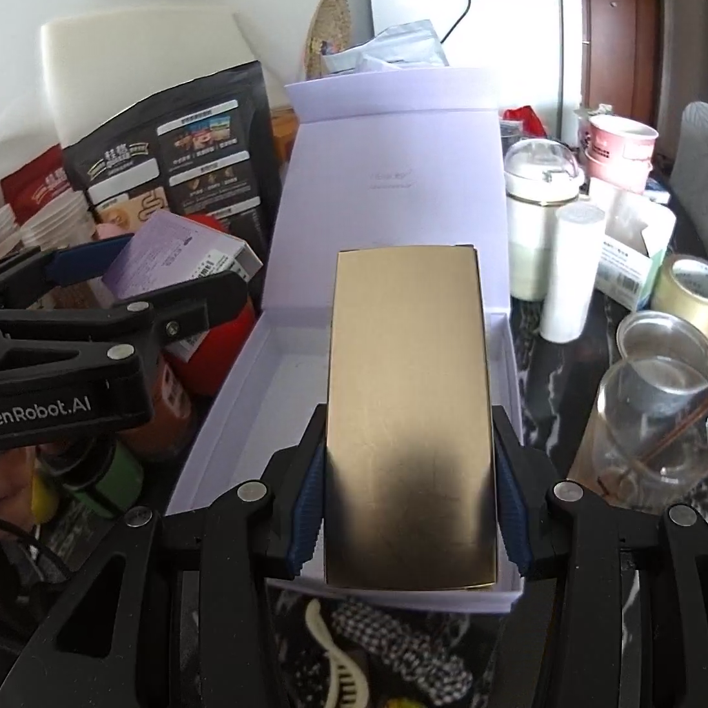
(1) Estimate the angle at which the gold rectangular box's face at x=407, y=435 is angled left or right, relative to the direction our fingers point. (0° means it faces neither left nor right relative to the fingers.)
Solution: 4 degrees left
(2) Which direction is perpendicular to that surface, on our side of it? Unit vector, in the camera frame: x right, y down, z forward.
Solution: (-0.18, -0.28, -0.94)
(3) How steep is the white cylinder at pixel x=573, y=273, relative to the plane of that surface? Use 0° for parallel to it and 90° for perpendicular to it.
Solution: 61 degrees
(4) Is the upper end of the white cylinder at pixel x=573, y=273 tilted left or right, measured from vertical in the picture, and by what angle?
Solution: 11 degrees right
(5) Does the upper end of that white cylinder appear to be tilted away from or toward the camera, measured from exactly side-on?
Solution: Toward
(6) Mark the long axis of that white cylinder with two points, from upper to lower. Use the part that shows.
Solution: x=585, y=202 and x=558, y=343
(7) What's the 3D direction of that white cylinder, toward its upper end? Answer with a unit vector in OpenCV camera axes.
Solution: (-0.16, -0.71, -0.69)
